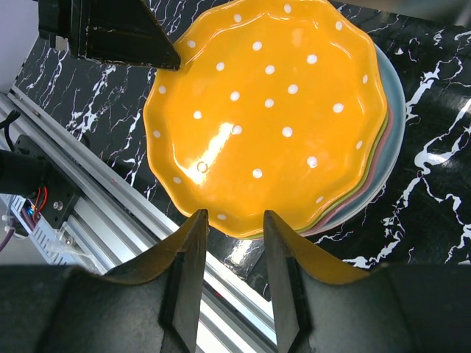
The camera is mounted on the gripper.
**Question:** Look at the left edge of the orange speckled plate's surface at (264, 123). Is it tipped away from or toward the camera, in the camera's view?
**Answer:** Away

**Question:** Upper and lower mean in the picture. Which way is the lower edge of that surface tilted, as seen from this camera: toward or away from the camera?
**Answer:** Toward

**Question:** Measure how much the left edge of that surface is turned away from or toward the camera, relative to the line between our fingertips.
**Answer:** Away by 20°

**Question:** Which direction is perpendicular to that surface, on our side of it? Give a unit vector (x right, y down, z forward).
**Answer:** x=-0.36, y=-0.08, z=-0.93

